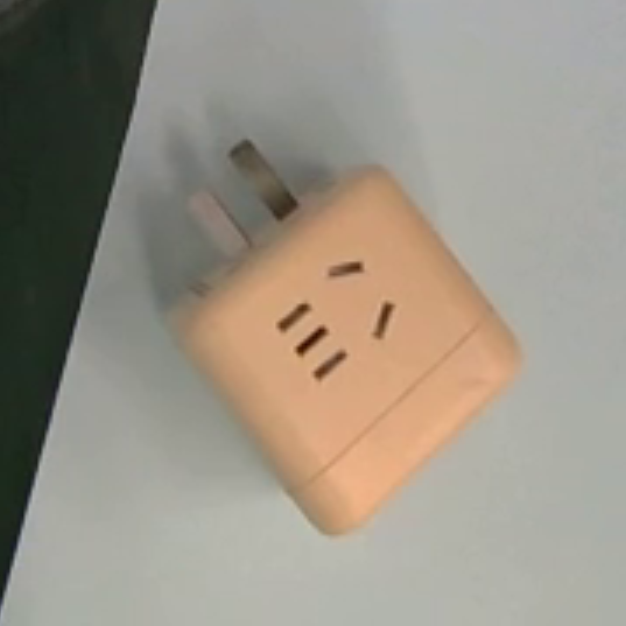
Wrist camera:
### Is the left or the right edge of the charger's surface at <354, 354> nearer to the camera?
the left edge

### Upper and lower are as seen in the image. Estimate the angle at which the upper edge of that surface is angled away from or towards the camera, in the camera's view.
1 degree away from the camera

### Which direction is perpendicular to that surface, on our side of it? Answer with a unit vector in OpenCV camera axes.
(0.15, -0.04, -0.99)

